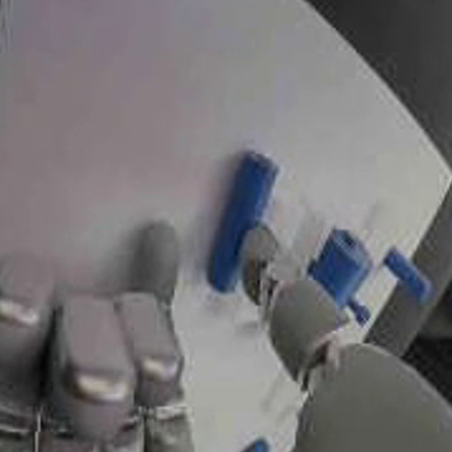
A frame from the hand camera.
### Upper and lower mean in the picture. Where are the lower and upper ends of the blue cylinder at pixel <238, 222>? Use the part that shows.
<213, 287> and <262, 156>

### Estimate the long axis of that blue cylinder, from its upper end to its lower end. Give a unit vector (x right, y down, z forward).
x=-0.37, y=0.83, z=0.42

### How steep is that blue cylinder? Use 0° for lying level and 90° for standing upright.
3 degrees

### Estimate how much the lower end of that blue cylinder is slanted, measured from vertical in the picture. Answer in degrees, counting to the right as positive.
-20

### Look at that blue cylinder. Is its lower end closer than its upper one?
no

